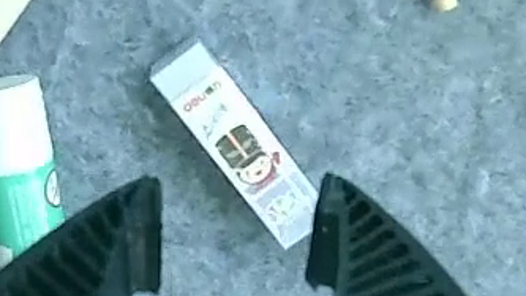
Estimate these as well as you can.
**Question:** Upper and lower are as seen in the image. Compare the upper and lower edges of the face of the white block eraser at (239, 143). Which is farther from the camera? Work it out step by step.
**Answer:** Normal (right, down, forward): (0.16, 0.29, -0.94)
Result: Lower

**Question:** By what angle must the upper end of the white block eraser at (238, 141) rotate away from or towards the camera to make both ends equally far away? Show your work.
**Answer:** Ends: upper (170, 52); lower (310, 234)
Axis, lower to upper (right, down, forward): (-0.58, -0.75, -0.33)
Result: Turn it away from the camera by 18 deg

